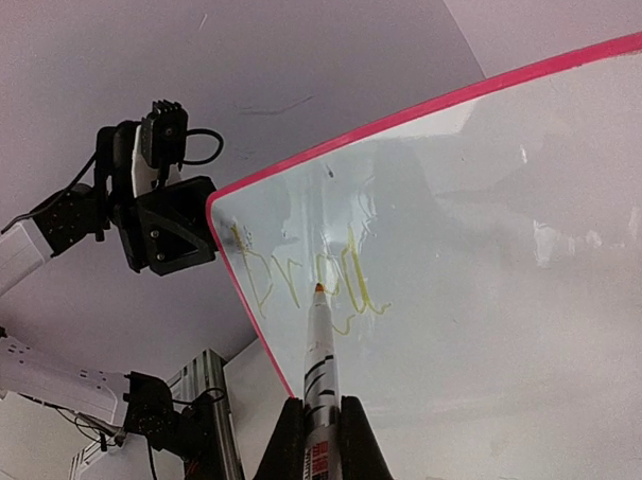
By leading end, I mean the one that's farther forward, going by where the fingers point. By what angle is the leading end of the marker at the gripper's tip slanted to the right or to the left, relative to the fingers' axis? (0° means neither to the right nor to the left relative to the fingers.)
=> 0°.
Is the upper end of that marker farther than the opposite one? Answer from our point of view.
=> Yes.
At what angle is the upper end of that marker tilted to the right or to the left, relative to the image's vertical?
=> 0°.
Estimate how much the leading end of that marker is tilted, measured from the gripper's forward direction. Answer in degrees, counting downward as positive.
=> 2
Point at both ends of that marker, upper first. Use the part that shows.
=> (320, 284) and (321, 479)
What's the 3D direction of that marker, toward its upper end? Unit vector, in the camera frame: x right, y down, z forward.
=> [0.00, -0.45, 0.89]
